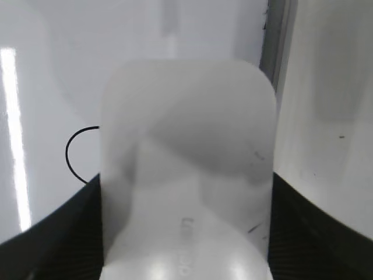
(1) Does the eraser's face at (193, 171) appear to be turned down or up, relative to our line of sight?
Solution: Down
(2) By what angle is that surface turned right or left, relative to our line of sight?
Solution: Right by 1 degree
